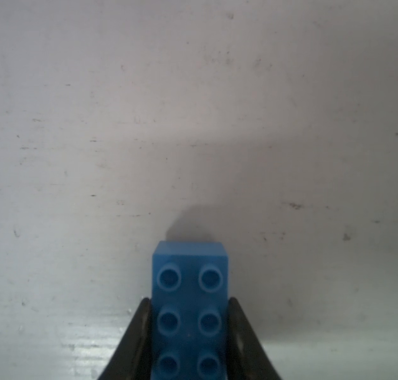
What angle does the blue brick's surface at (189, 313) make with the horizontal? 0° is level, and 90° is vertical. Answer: 3 degrees
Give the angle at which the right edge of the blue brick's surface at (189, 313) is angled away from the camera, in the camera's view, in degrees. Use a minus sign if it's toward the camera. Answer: 0
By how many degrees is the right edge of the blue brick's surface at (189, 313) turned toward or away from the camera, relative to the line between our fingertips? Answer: 0 degrees
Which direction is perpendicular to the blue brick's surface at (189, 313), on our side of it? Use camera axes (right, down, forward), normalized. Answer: [0.04, -0.09, -1.00]
